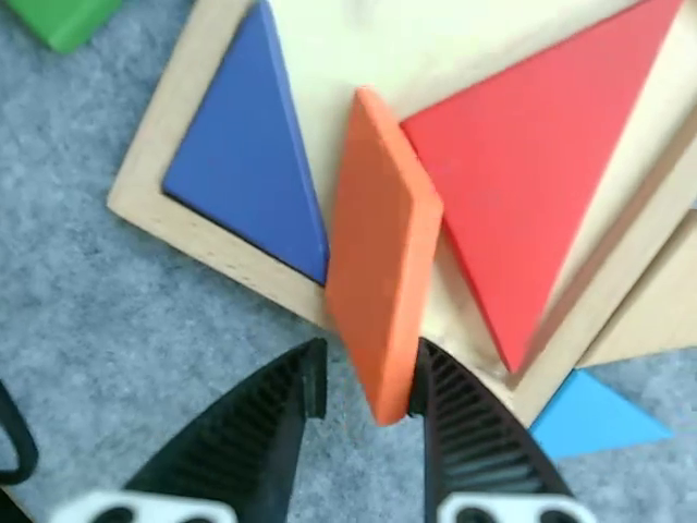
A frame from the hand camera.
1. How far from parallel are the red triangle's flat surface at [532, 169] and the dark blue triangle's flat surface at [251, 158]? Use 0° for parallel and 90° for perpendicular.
1°
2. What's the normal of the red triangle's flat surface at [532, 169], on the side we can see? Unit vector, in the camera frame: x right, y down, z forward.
x=-0.03, y=0.22, z=-0.98
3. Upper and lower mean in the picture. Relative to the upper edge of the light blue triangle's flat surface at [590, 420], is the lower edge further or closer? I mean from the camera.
further
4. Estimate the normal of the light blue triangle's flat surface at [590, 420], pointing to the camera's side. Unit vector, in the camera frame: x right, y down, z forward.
x=-0.02, y=0.22, z=-0.97
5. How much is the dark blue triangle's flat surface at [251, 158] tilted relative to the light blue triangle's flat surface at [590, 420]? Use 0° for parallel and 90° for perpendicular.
1°
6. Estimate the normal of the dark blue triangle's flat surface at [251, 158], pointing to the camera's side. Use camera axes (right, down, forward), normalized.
x=-0.01, y=0.22, z=-0.98
